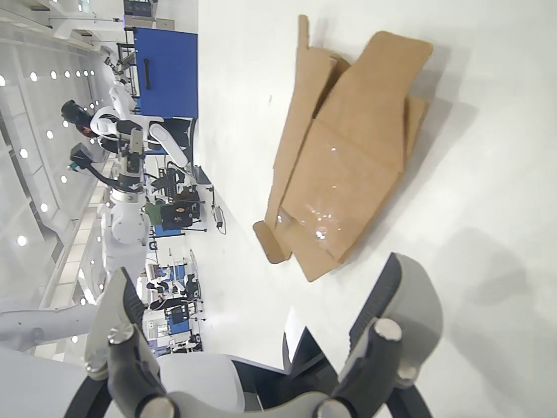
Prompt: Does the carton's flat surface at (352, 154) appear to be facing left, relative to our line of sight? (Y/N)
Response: Y

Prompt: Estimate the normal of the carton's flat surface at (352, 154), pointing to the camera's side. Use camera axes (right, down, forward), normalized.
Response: (-0.80, 0.16, -0.57)

